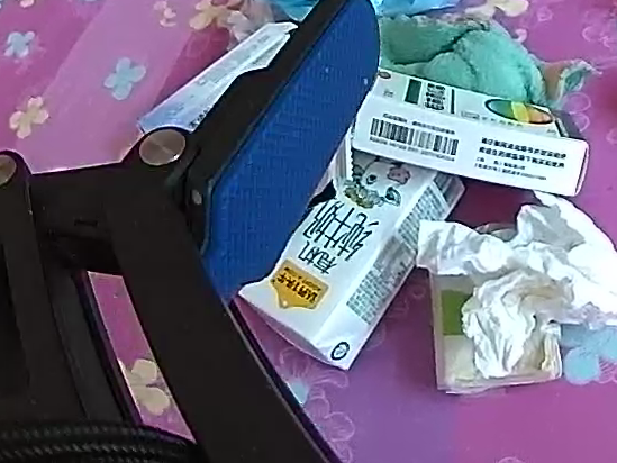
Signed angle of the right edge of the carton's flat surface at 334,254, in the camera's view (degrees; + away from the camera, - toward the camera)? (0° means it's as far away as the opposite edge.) -20
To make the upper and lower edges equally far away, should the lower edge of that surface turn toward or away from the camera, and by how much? turn it 27° away from the camera
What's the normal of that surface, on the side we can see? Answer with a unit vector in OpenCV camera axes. [-0.33, -0.47, -0.82]
